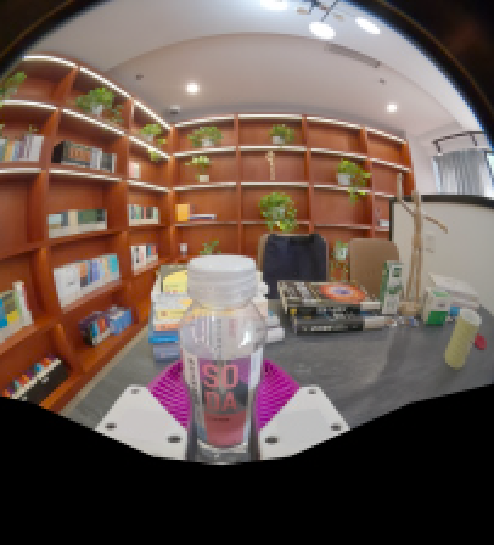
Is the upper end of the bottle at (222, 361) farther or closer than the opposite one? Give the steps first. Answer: Ends: upper (223, 256); lower (221, 461)
Axis, lower to upper (right, down, forward): [0.03, -0.99, -0.15]
Result: closer
